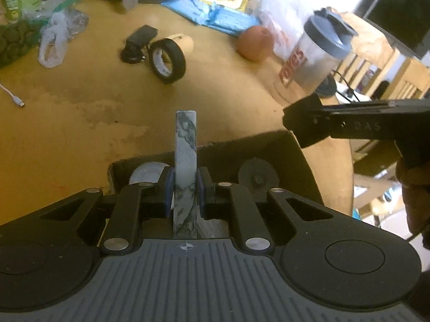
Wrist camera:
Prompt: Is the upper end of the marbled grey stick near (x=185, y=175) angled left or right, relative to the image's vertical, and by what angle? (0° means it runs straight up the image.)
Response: 1 degree right.

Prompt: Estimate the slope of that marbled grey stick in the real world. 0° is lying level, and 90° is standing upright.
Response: 21 degrees.

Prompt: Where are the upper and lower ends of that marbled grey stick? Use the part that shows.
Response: (x=187, y=110) and (x=184, y=238)

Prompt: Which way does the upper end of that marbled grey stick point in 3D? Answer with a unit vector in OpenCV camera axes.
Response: [0.00, -1.00, 0.05]

